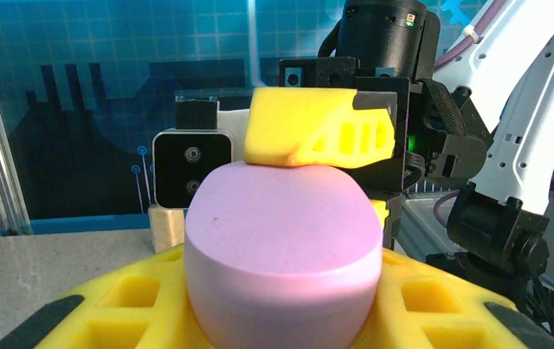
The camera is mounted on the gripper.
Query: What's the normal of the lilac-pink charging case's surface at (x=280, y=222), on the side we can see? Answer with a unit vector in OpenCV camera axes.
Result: (0.05, -0.88, -0.48)
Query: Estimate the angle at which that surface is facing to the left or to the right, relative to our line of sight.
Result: 6° to the right.
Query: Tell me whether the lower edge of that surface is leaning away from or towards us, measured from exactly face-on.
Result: Towards us.
